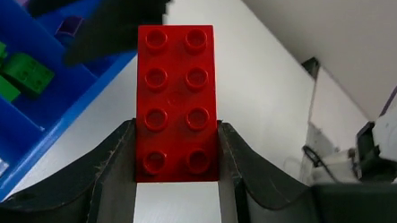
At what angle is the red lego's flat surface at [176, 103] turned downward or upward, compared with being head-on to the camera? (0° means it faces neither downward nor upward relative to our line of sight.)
up by 11 deg

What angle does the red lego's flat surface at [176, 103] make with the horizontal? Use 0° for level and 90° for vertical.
41 deg

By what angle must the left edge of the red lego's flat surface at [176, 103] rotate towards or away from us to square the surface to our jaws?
turn it away from us by 1 deg

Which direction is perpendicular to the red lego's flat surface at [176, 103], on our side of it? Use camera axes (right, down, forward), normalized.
x=0.03, y=-0.17, z=-0.99

